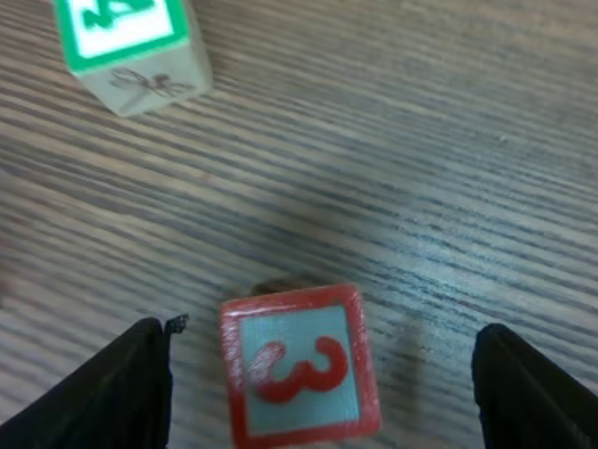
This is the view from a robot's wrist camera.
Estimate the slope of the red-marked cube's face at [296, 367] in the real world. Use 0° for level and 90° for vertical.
0 degrees.

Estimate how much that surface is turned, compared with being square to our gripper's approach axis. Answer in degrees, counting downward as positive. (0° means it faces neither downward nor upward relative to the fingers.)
-41

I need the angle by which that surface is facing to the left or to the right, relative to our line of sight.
To the left by 3 degrees.

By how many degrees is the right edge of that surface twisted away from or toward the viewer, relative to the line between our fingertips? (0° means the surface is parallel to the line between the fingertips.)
Away from the viewer by 1 degree.

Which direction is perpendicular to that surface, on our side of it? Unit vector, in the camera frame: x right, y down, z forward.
[-0.05, -0.16, -0.99]

